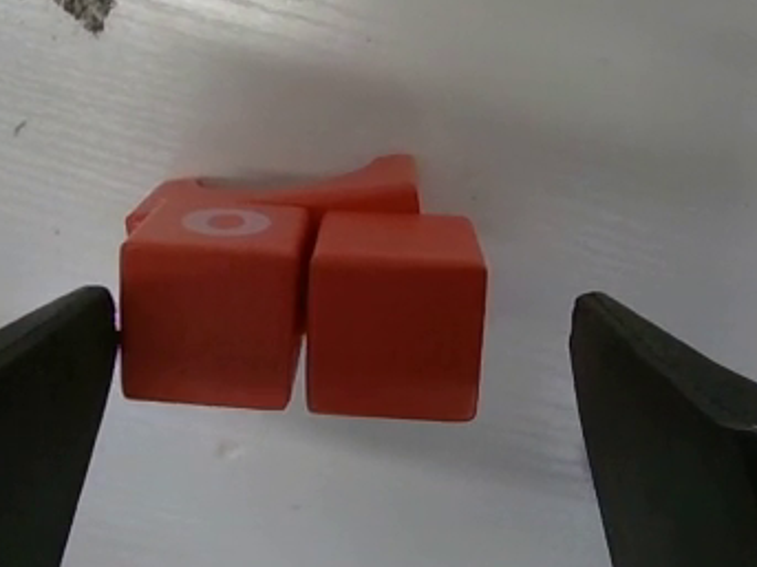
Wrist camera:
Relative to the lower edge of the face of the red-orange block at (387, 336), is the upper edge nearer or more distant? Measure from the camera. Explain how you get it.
Normal (right, down, forward): [-0.04, 0.34, -0.94]
Result: nearer
